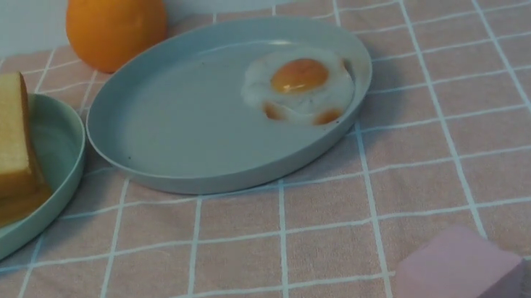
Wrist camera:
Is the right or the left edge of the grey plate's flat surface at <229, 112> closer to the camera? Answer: right
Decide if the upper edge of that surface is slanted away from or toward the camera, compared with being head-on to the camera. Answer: away
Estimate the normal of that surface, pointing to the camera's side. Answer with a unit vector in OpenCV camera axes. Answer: x=-0.20, y=-0.79, z=-0.58
